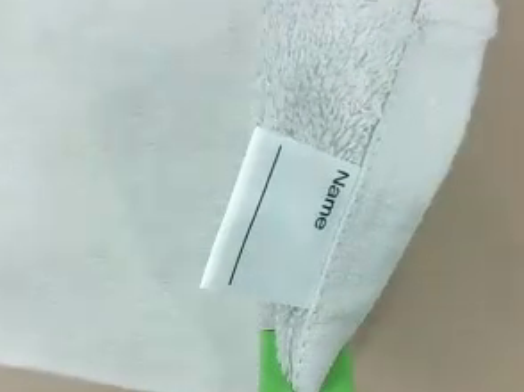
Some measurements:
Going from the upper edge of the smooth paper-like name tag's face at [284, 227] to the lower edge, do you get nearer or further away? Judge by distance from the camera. further away
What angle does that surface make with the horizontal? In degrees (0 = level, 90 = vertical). 8°
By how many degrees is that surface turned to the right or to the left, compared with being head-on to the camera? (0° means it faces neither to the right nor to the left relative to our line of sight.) 9° left
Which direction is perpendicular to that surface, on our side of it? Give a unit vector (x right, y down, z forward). (-0.18, 0.15, -0.97)
